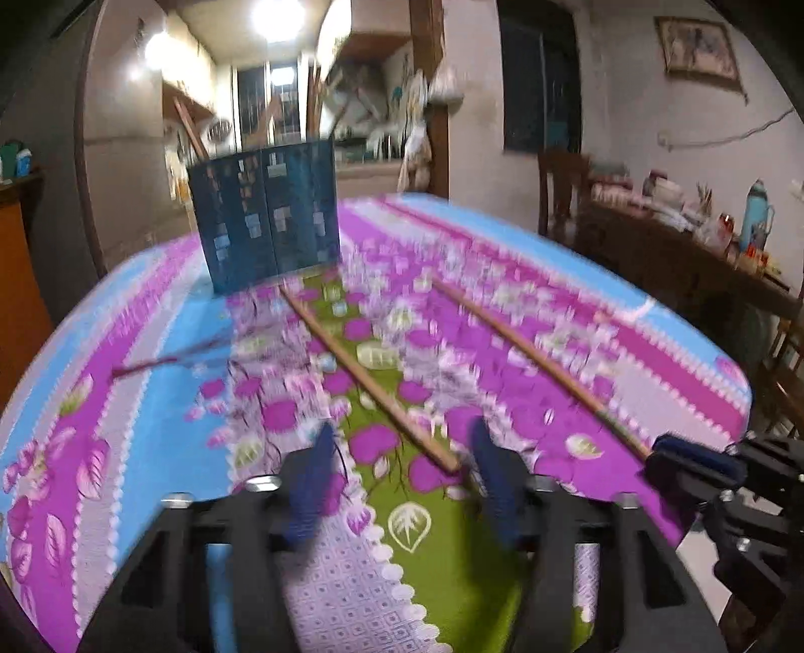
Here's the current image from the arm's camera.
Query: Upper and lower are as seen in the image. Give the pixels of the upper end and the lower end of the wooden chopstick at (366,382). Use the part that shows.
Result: (280,286) and (457,473)
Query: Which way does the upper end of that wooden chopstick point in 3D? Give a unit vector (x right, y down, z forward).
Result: x=-0.58, y=-0.42, z=0.70
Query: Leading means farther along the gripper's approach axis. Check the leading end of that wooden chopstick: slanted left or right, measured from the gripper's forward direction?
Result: Left.
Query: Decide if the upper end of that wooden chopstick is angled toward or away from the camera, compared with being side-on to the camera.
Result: Away from the camera.
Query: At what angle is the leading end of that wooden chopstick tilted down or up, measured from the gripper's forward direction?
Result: 18° up.
